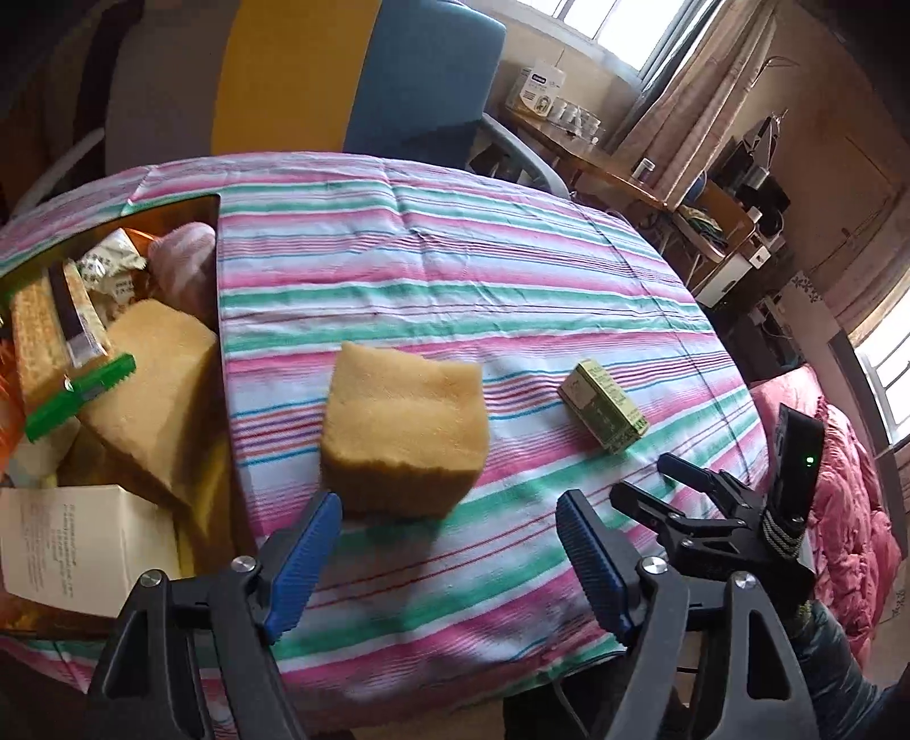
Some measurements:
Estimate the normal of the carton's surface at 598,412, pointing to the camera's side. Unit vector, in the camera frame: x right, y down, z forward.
(-0.69, 0.16, -0.71)
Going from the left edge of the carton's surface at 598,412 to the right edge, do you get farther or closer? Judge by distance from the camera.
Closer
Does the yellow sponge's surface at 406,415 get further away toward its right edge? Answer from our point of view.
Yes
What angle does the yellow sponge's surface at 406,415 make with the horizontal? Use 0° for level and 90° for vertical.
6°
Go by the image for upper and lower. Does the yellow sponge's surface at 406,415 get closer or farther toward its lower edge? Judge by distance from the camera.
Closer
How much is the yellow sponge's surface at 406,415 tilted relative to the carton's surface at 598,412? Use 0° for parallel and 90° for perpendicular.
75°
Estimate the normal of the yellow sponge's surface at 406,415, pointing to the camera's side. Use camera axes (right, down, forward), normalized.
(0.25, -0.61, -0.75)
